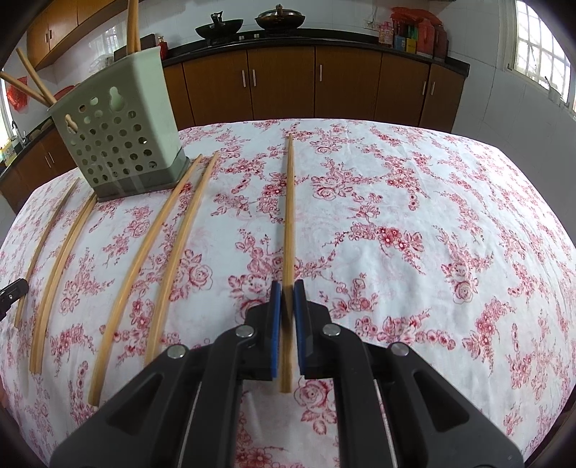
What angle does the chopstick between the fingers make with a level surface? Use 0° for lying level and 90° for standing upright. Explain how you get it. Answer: Ends: lower column 285, row 392; upper column 291, row 134
Axis, upper to lower (right, down, forward): [-0.02, 0.76, -0.65]
Up: [-0.02, -0.64, -0.77]
Result: 1°
